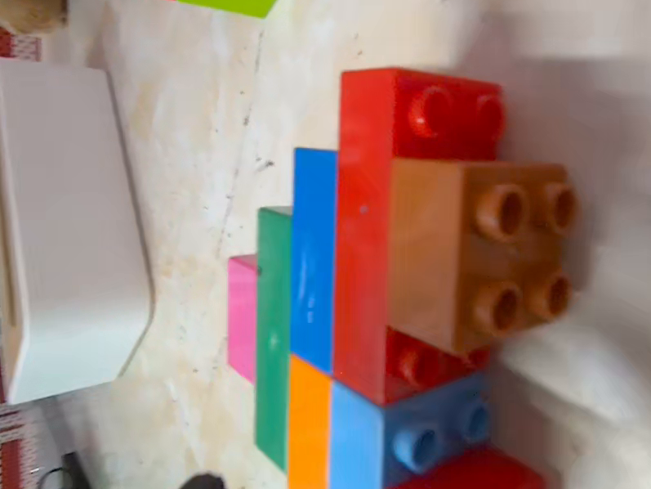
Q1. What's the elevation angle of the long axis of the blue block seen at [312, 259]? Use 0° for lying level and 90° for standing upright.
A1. 2°

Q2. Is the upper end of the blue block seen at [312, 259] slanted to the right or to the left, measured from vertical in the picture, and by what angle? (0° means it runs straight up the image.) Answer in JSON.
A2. {"direction": "right", "degrees": 1}

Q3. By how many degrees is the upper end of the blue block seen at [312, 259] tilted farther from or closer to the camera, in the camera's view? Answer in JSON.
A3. {"direction": "closer", "degrees": 7}

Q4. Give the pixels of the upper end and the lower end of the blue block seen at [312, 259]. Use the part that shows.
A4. [315, 148] and [310, 374]

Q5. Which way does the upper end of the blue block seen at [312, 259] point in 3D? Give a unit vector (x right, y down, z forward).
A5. [0.01, -1.00, -0.09]

